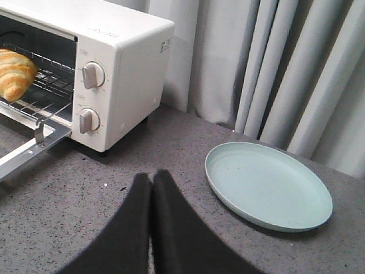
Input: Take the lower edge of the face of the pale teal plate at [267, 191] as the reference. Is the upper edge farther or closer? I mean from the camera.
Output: Farther
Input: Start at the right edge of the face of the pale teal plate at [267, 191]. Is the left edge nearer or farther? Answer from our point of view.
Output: Nearer
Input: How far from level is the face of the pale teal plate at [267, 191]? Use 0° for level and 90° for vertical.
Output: 1 degree
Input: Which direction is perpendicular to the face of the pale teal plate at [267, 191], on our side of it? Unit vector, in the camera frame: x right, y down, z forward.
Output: [0.19, -0.82, -0.54]
